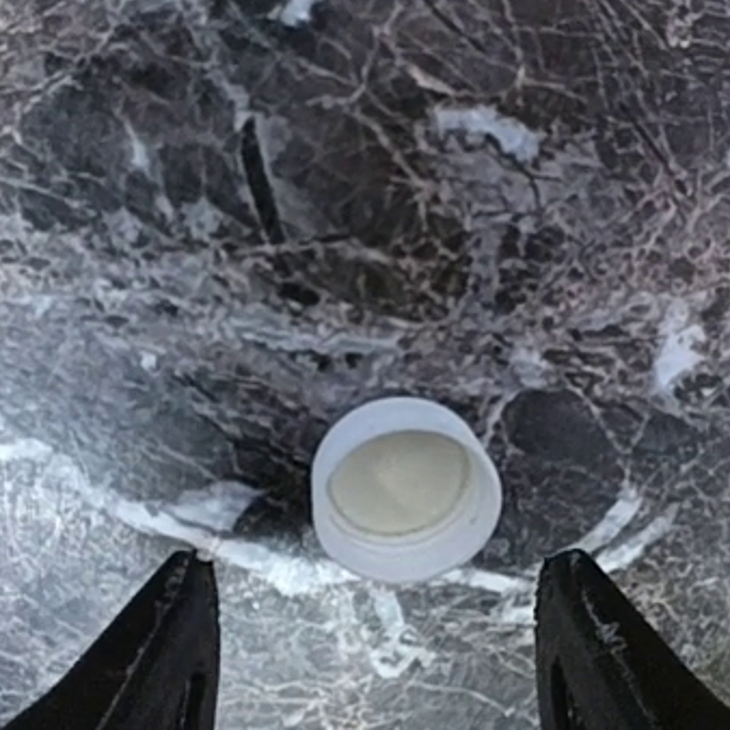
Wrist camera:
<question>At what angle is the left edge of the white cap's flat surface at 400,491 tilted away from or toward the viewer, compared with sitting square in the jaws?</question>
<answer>5 degrees toward the viewer</answer>
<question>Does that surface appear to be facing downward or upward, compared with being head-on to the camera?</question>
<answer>downward</answer>
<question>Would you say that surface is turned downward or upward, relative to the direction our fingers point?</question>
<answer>upward</answer>
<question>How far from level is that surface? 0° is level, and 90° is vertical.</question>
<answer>2 degrees</answer>
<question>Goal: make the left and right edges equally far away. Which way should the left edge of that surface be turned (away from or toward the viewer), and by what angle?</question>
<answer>turn it 7 degrees away from the viewer</answer>
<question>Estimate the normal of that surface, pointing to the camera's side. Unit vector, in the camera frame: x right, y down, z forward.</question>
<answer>[0.07, 0.31, -0.95]</answer>
